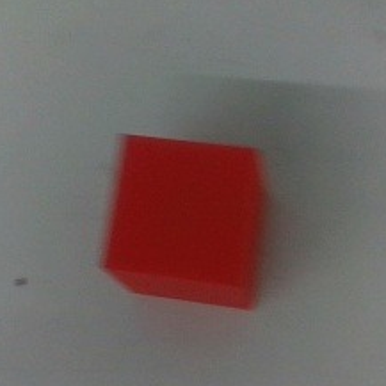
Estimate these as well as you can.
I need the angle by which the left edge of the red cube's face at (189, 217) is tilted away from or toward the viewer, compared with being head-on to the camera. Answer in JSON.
{"direction": "away", "degrees": 7}
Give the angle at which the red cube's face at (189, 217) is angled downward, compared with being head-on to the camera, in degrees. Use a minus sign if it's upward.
-14
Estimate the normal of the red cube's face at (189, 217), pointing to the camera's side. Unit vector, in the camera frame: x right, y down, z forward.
(-0.11, -0.27, -0.96)
